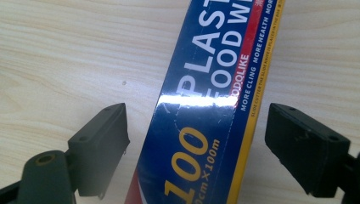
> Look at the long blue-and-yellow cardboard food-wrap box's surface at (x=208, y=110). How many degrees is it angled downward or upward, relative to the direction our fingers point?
27 deg upward
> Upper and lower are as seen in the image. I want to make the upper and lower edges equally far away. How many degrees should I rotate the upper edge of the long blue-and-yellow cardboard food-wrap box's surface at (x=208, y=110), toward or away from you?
Turn it 6 deg toward me
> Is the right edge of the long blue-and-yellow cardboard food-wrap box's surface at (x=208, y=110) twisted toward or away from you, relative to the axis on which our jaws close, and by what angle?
8 deg toward me
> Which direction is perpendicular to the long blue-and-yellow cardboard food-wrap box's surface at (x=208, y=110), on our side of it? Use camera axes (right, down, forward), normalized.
[-0.14, -0.16, -0.98]
